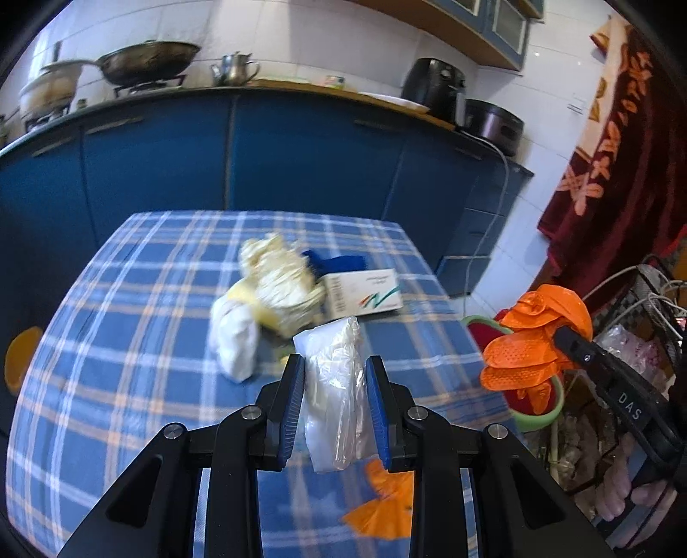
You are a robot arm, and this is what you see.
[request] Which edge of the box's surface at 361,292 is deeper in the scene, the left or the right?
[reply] Right
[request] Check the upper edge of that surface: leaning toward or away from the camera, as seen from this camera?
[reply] Away
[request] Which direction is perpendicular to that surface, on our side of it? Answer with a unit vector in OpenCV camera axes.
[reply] x=0.39, y=-0.27, z=-0.88
